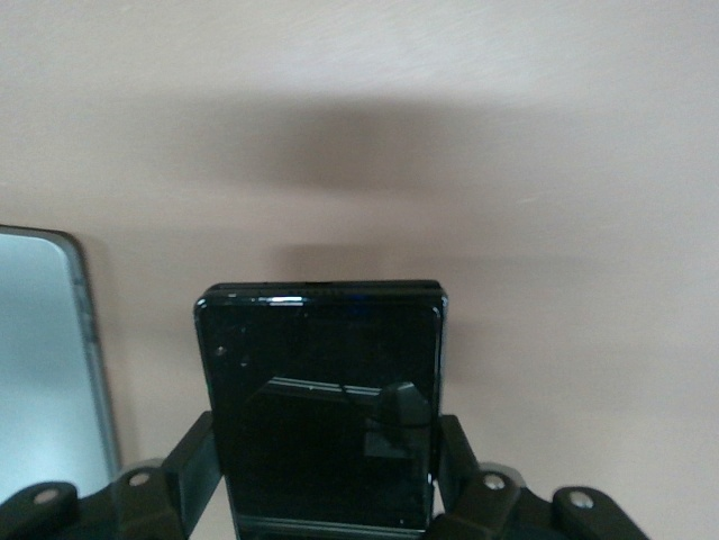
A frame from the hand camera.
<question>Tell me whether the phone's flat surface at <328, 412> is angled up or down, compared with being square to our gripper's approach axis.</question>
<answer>Down.</answer>
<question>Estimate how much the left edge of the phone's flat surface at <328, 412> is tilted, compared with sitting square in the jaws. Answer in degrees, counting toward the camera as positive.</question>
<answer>-3</answer>
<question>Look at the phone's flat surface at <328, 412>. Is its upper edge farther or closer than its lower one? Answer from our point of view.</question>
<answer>Closer.</answer>
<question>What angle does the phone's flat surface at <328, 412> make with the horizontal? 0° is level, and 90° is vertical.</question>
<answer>2°.</answer>
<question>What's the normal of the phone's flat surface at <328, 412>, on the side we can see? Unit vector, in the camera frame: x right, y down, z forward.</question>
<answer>x=-0.04, y=0.34, z=-0.94</answer>
